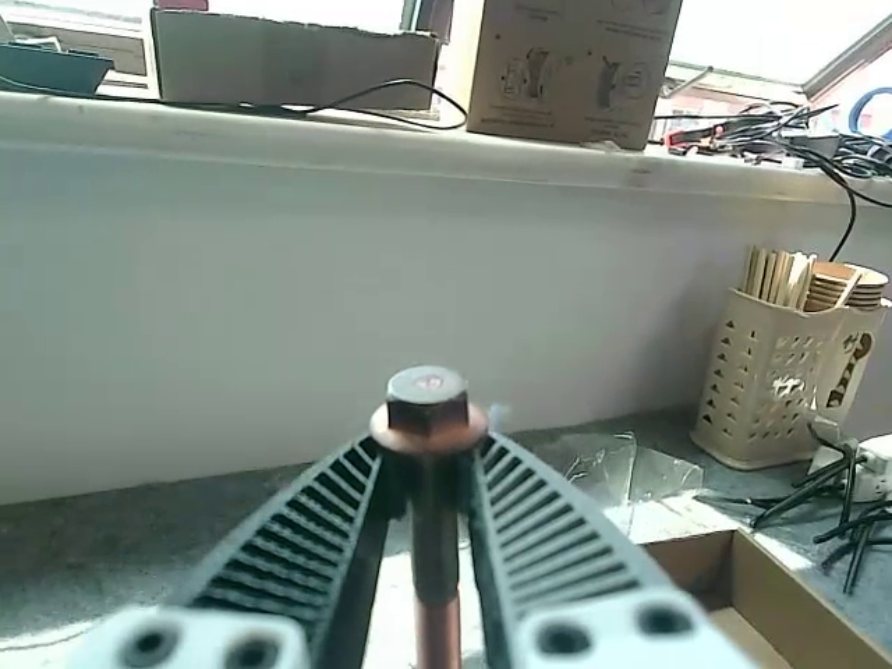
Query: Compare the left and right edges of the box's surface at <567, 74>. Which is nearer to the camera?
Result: the left edge
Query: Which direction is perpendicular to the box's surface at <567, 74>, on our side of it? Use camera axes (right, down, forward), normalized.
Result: x=0.34, y=0.36, z=-0.87
